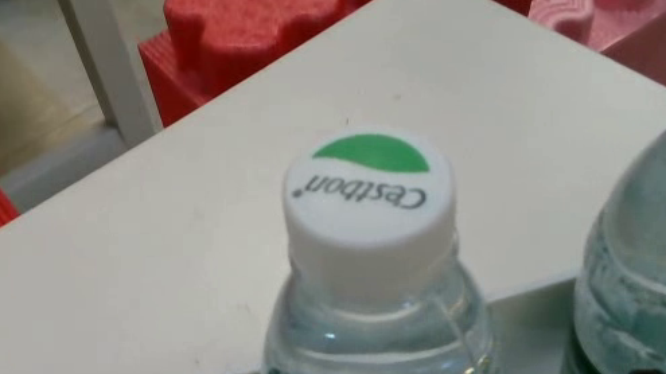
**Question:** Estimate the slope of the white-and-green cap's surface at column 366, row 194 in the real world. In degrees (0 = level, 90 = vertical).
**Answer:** 2°

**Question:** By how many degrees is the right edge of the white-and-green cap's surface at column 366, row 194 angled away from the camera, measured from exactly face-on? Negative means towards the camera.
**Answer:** -7

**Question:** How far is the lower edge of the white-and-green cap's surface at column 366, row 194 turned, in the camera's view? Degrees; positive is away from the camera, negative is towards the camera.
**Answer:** -42

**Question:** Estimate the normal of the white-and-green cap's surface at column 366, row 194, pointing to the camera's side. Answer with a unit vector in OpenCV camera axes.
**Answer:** [-0.12, -0.67, -0.73]

